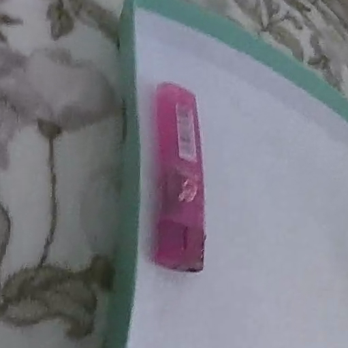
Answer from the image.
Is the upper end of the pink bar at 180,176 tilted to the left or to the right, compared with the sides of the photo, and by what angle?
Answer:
To the left by 1°
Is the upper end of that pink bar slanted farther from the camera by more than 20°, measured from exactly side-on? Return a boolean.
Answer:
True
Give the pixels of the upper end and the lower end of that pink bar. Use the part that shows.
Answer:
174,82 and 176,270
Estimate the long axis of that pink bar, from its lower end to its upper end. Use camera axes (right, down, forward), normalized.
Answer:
x=0.03, y=-0.87, z=0.50
